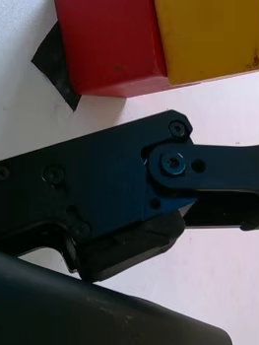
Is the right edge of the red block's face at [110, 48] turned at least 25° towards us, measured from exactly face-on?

Yes

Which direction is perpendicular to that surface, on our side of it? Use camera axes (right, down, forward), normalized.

[-0.56, 0.20, -0.80]

